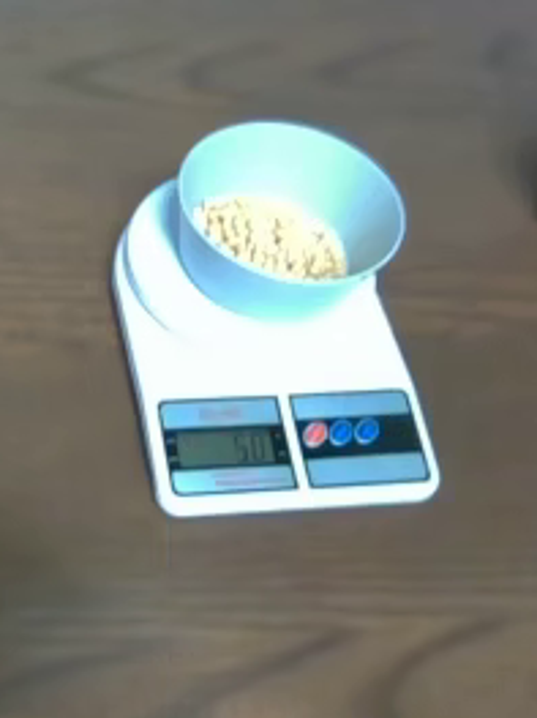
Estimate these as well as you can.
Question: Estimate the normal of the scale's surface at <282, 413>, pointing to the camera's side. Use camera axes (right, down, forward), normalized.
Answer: [0.33, -0.50, -0.80]

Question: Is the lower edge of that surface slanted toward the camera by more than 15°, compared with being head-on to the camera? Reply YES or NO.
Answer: YES

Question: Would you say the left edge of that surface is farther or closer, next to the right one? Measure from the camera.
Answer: closer

